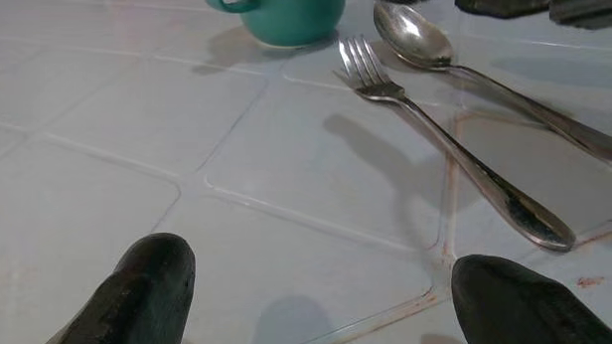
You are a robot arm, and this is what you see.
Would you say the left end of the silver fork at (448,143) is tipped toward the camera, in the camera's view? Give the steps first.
Ends: left (336,45); right (567,250)
Axis, right to left (right, down, forward): [-0.37, -0.57, 0.74]
Result: no
